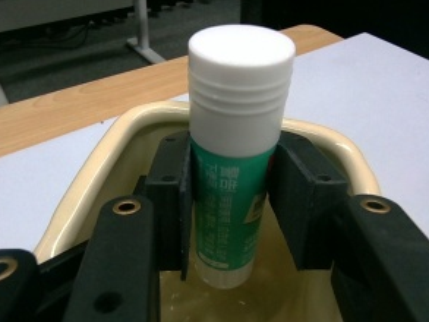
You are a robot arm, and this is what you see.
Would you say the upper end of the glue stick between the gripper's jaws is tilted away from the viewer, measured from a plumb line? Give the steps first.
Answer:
Ends: upper (247, 25); lower (216, 287)
Axis, lower to upper (right, down, forward): (0.07, -0.83, -0.56)
Up: (0.07, -0.72, -0.69)
Result: yes
